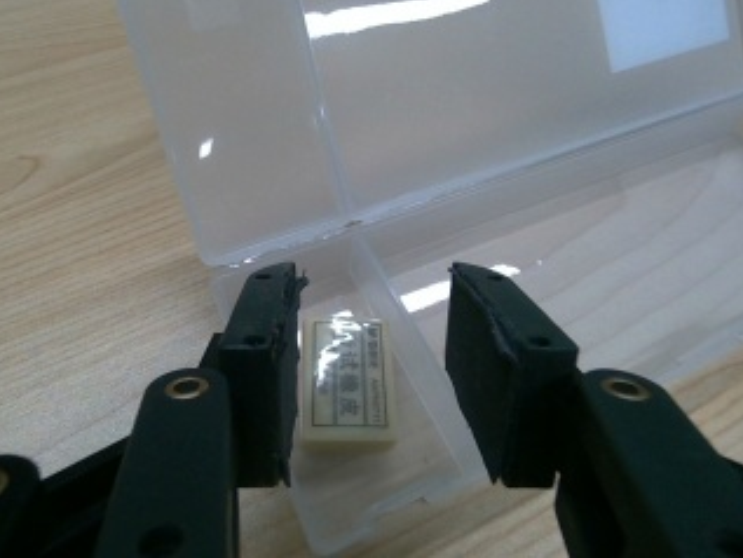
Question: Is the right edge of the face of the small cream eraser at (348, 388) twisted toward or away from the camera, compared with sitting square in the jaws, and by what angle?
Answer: 1° away

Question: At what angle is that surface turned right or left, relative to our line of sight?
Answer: 3° right

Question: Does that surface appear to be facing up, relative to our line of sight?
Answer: Yes

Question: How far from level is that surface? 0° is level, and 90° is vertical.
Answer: 4°

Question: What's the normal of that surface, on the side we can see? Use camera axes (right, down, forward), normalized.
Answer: [0.09, -0.57, -0.82]

